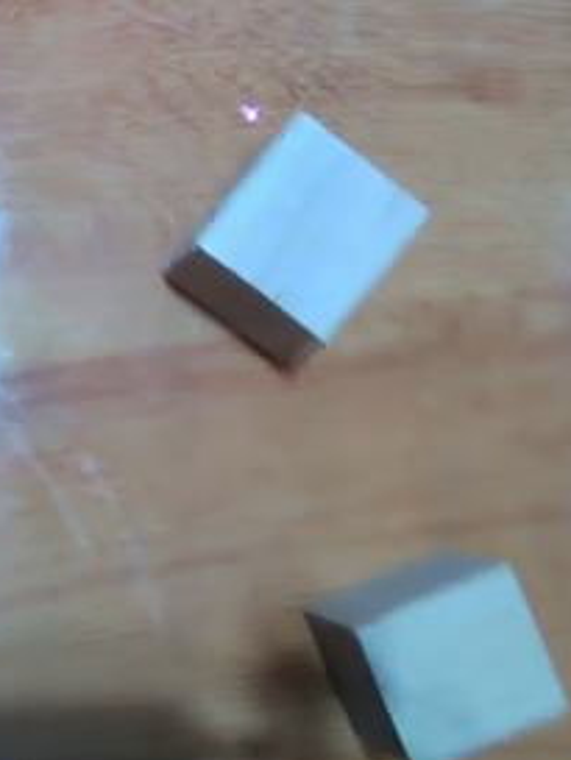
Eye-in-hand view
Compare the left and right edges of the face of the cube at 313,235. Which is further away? right
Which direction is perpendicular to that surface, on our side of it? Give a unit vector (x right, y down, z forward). (0.30, -0.07, -0.95)
